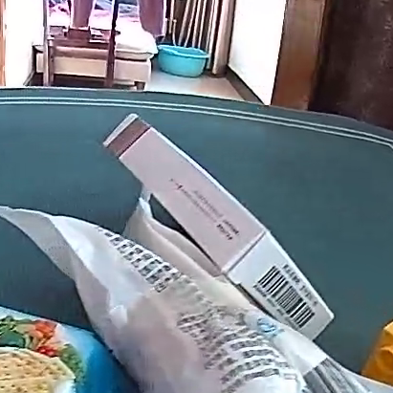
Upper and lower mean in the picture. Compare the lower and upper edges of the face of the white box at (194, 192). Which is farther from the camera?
The upper edge.
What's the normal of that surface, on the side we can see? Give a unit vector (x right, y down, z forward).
(-0.47, -0.59, -0.66)
